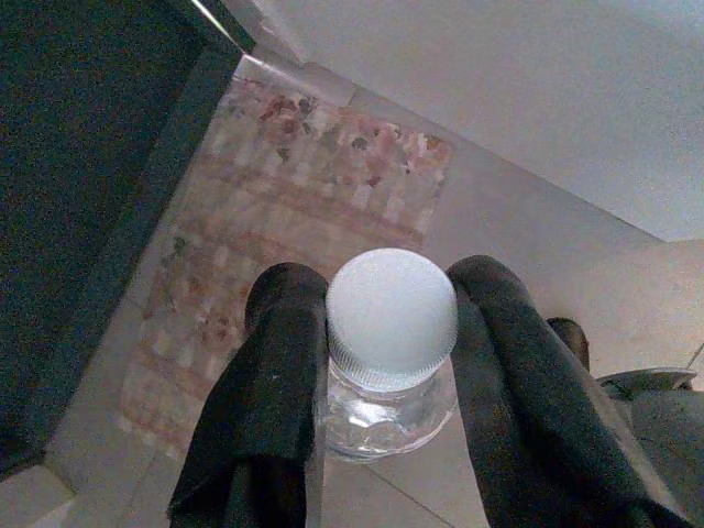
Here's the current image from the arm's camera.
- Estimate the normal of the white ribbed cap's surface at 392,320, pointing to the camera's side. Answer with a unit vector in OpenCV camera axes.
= [0.04, -0.32, -0.95]
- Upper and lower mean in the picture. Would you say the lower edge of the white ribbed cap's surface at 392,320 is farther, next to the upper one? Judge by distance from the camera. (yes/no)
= no
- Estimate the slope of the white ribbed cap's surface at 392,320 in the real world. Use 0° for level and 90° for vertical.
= 24°
